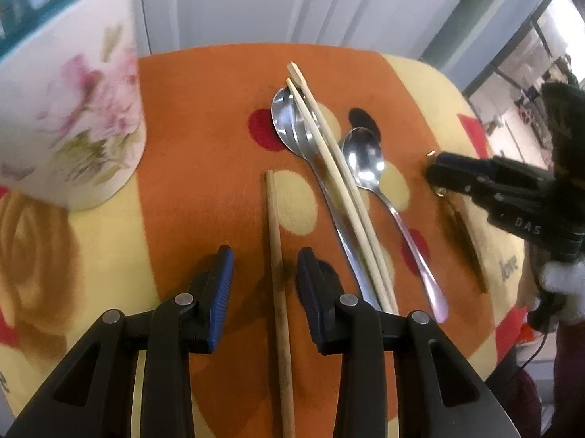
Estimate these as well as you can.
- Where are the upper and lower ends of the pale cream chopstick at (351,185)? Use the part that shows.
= (289,63) and (396,314)
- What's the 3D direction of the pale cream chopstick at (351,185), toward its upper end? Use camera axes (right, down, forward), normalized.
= [-0.36, -0.93, 0.06]
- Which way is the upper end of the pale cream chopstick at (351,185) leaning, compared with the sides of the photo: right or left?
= left
